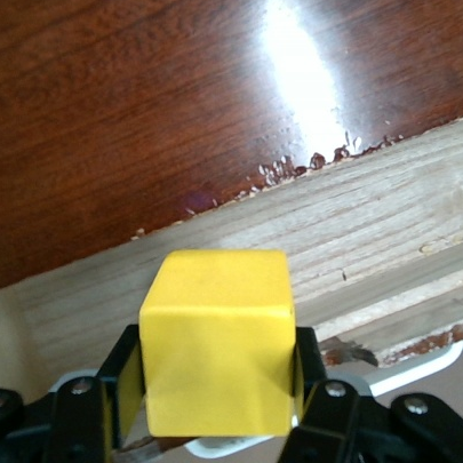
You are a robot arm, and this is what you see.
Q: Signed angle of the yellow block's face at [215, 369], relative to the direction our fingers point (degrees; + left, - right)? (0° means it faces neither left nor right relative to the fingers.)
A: 1
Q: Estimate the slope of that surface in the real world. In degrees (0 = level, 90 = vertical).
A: 13°
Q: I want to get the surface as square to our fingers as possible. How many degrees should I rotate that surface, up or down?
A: turn it up by 6°
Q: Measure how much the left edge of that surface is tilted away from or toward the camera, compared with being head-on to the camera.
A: away by 6°
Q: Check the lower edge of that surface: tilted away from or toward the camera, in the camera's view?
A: away
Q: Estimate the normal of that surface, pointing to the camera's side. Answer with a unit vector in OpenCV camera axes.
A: [-0.06, 0.31, -0.95]
